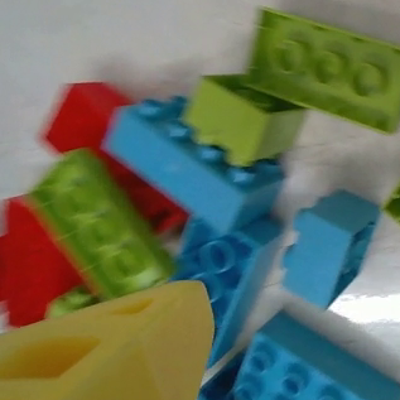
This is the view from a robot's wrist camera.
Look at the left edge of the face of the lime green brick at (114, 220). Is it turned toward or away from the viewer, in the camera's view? away from the viewer
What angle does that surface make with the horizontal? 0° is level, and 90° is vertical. 4 degrees
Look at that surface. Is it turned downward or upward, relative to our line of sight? downward
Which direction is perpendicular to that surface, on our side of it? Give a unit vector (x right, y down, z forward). [-0.61, 0.31, -0.73]
